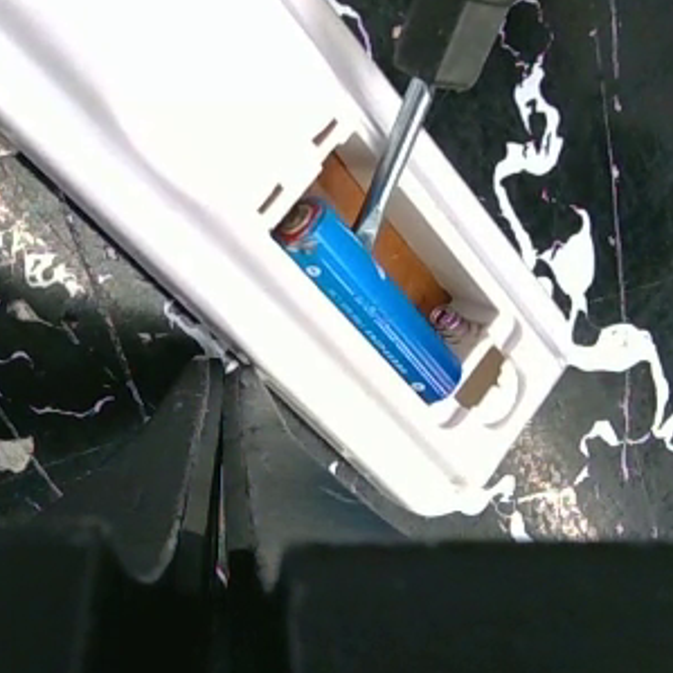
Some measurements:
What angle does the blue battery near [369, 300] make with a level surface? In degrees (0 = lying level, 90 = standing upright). 2°
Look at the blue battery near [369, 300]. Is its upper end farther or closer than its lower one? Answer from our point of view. Closer
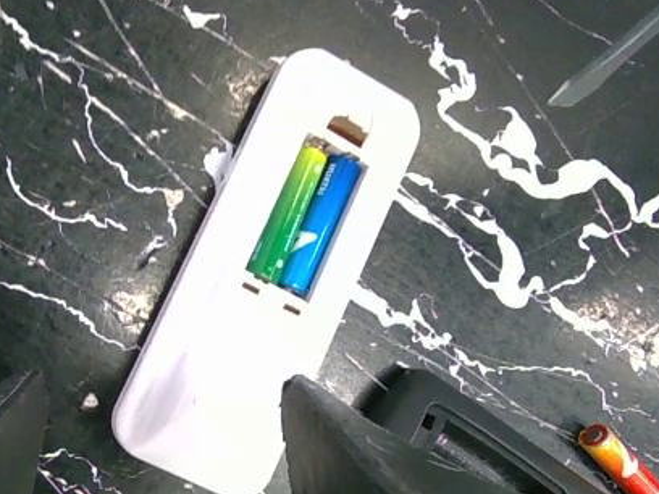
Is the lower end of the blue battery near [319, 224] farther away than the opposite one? No
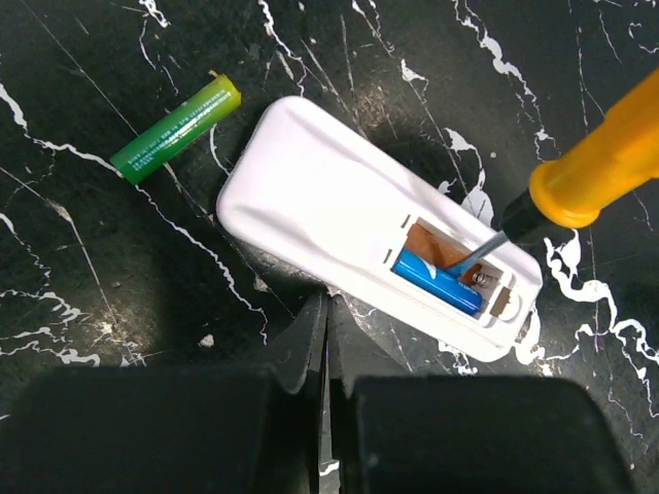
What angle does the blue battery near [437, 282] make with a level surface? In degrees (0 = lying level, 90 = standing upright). 2°
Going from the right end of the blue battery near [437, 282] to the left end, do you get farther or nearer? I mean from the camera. Nearer
